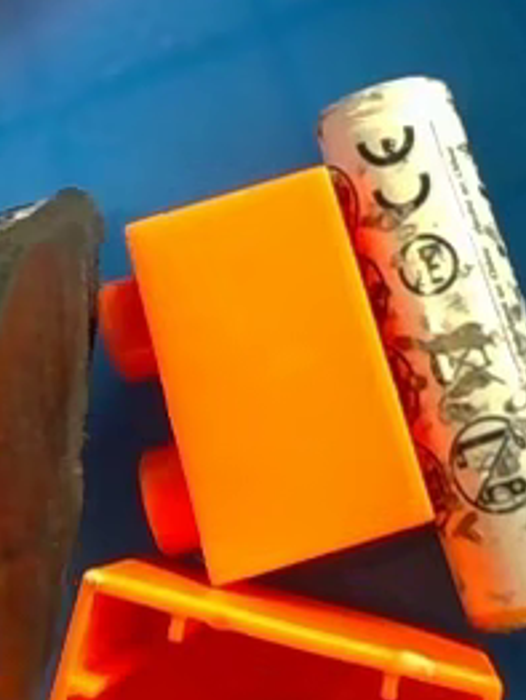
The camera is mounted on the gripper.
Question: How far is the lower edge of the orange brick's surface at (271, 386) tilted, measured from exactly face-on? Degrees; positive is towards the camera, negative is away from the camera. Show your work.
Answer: Normal (right, down, forward): x=-0.14, y=-0.05, z=-0.99
Result: 1

